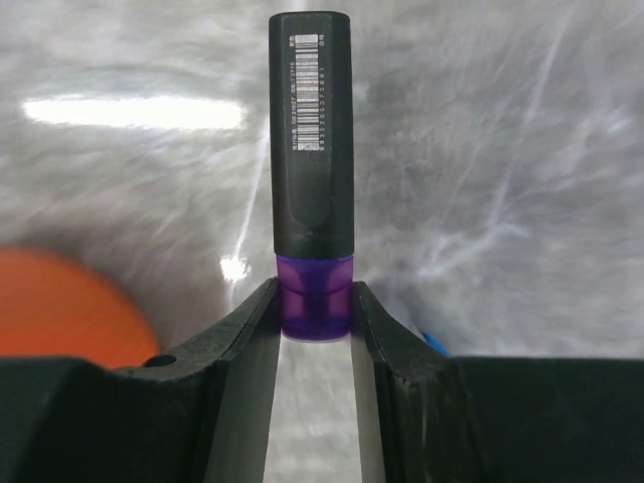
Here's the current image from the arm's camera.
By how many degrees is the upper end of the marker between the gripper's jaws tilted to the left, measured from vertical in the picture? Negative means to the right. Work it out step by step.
Ends: upper (310, 12); lower (315, 341)
Result: 1
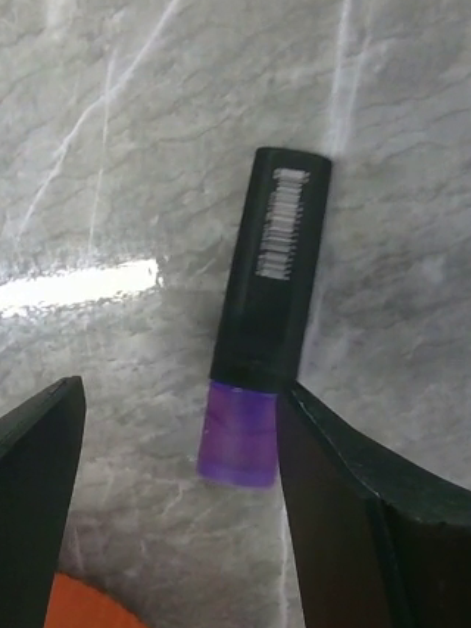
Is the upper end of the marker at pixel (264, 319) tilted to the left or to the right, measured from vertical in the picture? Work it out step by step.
Ends: upper (304, 152); lower (224, 483)
Result: Right.
